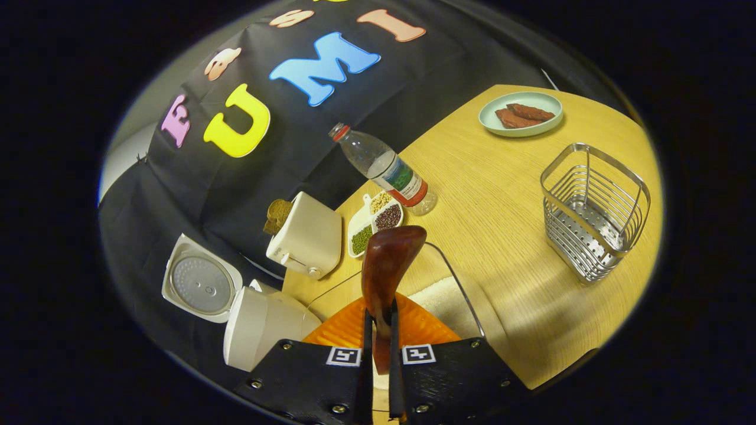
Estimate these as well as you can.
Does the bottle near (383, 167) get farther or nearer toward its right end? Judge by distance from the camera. farther
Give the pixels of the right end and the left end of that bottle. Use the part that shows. (430, 210) and (334, 126)
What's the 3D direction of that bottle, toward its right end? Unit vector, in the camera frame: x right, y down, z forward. [0.70, 0.61, 0.38]
